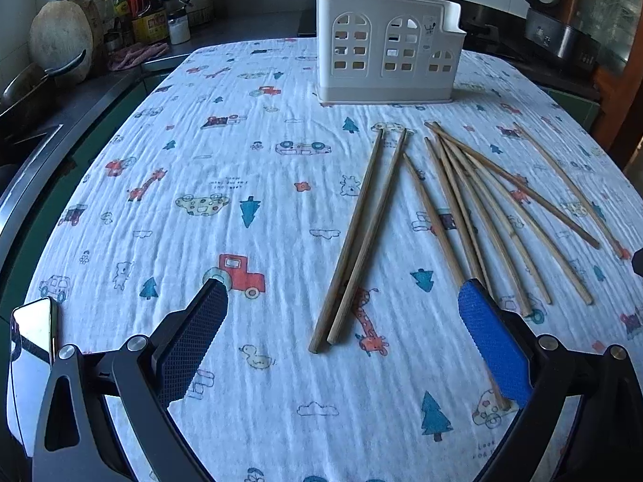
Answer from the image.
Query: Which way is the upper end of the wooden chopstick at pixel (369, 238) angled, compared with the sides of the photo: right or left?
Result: Right
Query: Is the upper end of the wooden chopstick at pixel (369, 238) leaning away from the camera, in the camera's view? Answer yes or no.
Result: Yes
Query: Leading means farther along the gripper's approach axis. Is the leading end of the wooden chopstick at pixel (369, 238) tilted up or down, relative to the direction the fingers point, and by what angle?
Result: 31° up
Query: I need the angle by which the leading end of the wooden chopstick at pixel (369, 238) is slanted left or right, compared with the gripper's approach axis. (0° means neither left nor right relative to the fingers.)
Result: 22° right
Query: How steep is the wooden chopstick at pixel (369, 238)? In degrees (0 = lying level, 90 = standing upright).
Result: 1°
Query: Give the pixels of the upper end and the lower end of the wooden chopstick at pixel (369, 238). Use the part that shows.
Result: (405, 130) and (330, 344)
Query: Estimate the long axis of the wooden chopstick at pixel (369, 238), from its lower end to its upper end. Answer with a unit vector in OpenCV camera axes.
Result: (0.36, -0.76, 0.54)
